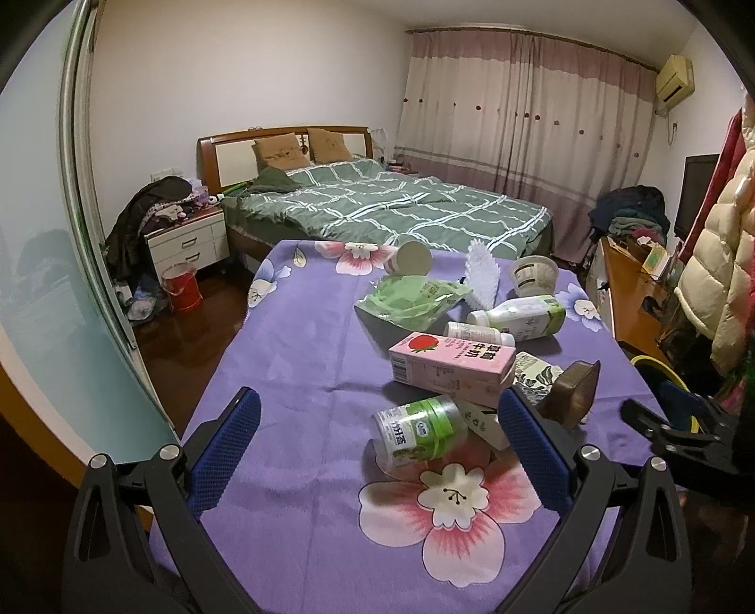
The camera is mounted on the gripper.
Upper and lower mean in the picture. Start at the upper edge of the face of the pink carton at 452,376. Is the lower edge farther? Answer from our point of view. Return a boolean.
True
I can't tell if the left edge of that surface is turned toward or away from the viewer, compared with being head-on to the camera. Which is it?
Away.
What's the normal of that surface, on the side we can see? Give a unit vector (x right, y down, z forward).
[-0.67, 0.26, -0.69]
